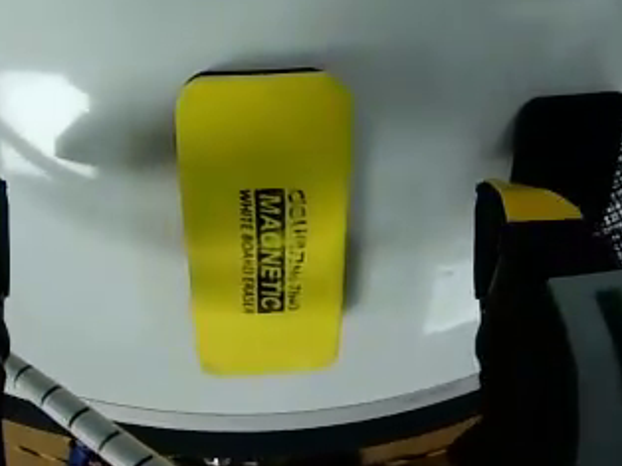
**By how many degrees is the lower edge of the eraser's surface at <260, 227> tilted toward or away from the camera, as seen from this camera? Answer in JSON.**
{"direction": "away", "degrees": 26}

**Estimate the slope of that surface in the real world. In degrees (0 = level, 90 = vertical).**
1 deg

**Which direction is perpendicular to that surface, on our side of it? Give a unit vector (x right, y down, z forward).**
x=0.17, y=0.44, z=-0.88

